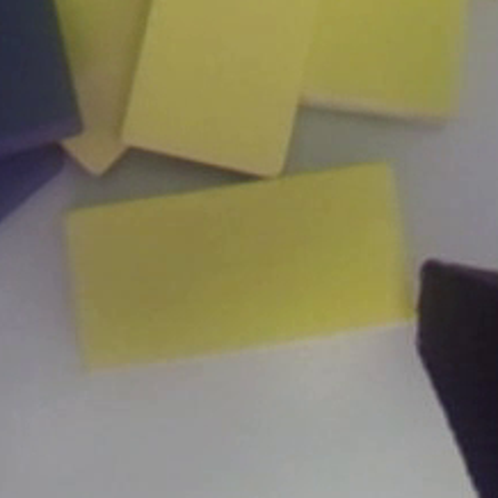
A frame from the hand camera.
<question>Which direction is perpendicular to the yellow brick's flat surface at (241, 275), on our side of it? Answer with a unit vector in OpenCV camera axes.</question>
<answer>x=0.03, y=-0.06, z=-1.00</answer>
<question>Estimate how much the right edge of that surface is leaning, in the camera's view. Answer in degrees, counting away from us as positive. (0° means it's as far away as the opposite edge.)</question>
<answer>1</answer>
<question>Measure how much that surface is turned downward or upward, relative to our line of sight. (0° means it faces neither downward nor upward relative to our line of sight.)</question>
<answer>Upward by 2 degrees</answer>
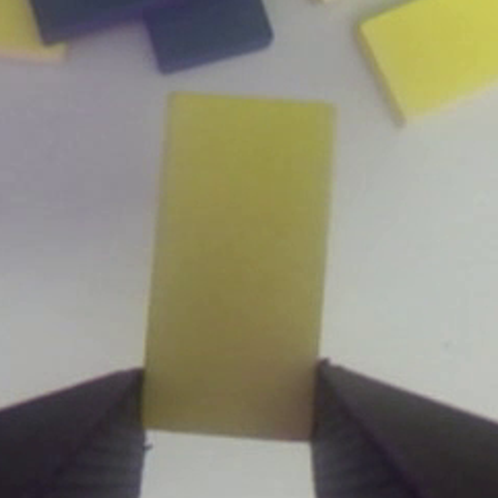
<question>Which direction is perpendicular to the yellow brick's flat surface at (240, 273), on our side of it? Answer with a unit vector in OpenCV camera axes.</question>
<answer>x=0.01, y=-0.07, z=-1.00</answer>
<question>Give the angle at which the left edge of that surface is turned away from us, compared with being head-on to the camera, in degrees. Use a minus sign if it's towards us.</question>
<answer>0</answer>
